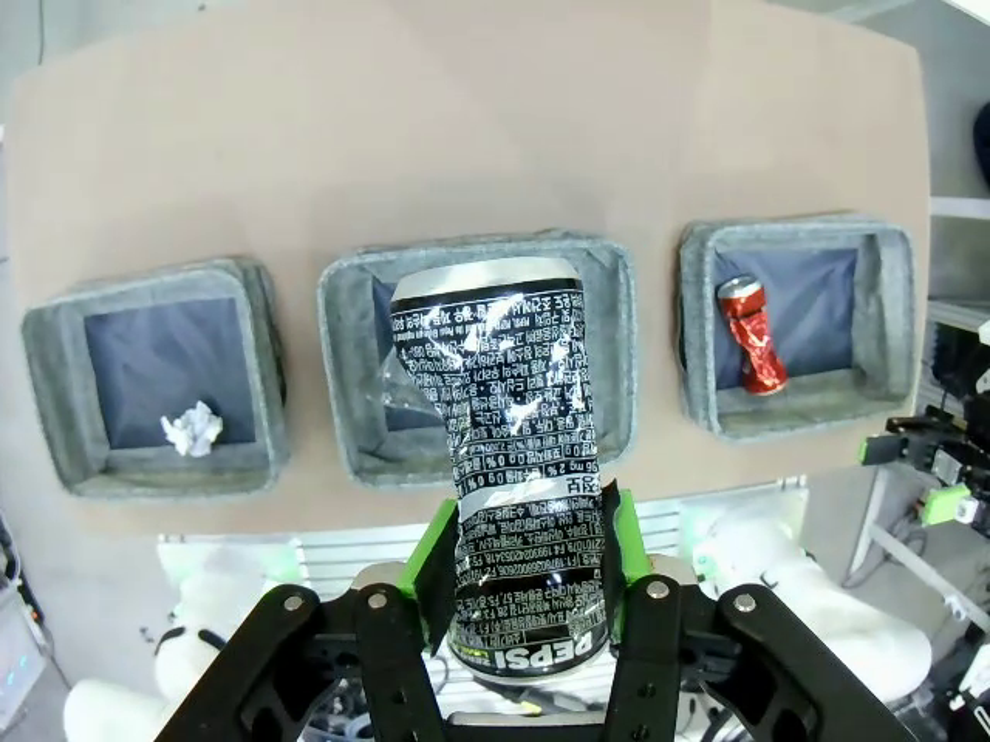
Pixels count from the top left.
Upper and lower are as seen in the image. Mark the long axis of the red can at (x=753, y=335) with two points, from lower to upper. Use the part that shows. (x=769, y=394) and (x=735, y=276)
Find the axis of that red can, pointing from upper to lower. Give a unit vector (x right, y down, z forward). (0.41, 0.87, 0.27)
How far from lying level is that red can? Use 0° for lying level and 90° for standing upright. 0 deg.
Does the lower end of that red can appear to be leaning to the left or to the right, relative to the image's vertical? To the right.
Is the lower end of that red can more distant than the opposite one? Yes.
